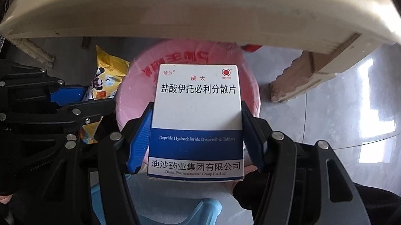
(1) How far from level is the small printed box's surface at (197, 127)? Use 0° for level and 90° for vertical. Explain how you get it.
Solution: Normal (right, down, forward): x=0.00, y=-0.28, z=-0.96
Up: x=-0.09, y=-0.10, z=-0.99
Result: 12 deg.
